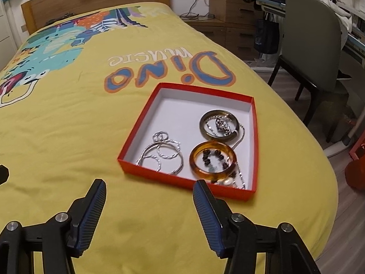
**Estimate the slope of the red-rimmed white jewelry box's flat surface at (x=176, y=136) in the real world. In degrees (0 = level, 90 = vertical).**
3 degrees

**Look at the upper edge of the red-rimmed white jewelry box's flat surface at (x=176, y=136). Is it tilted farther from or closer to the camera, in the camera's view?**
Farther from the camera

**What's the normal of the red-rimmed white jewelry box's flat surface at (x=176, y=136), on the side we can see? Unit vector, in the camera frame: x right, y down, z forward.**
[0.01, -0.64, -0.77]

